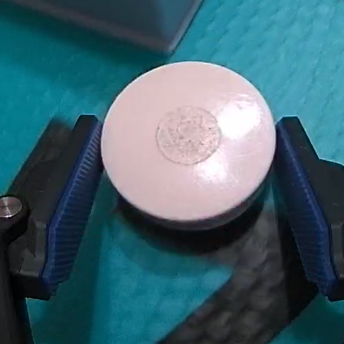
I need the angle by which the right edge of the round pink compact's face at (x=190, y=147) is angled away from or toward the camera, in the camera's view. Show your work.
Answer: Normal (right, down, forward): [-0.14, -0.28, -0.95]
Result: 6 degrees toward
